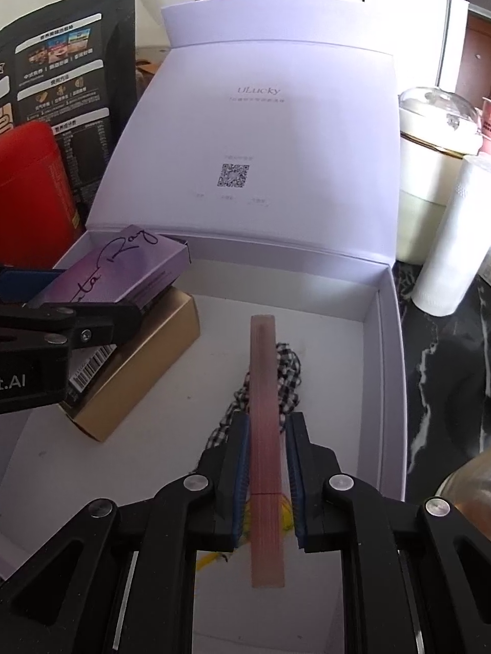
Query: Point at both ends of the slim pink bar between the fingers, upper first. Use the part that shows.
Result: 262,315 and 268,587
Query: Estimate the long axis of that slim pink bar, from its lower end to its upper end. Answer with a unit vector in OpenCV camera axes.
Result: [0.02, -0.78, 0.62]
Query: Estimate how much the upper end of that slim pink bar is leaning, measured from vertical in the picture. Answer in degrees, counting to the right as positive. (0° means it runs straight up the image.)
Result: -1
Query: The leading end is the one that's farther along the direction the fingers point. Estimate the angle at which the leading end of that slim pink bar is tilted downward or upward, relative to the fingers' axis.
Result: Upward by 38 degrees.
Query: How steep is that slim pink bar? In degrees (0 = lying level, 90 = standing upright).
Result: 0 degrees.
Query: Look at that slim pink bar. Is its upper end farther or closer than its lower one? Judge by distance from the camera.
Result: Farther.
